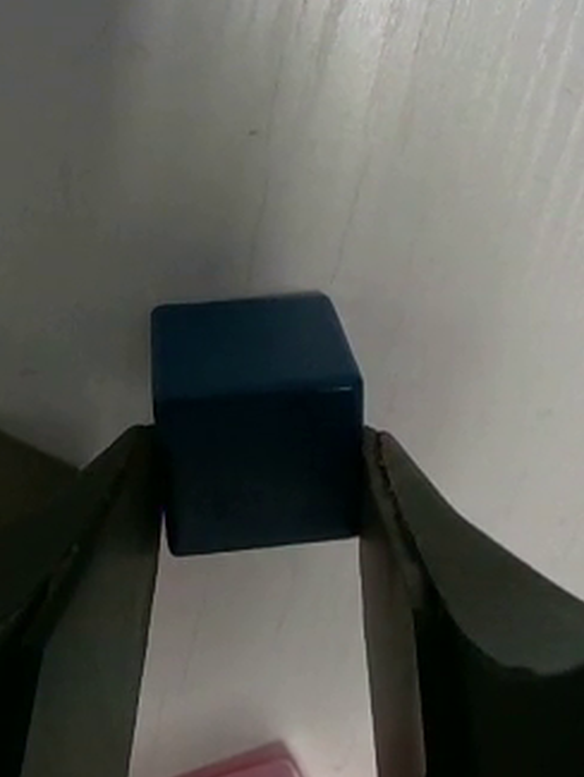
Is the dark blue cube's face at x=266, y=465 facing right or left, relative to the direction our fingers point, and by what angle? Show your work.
Normal (right, down, forward): [0.16, 0.47, -0.87]
Fingers: [0.01, -0.80, 0.60]
Result: Right by 11 degrees.
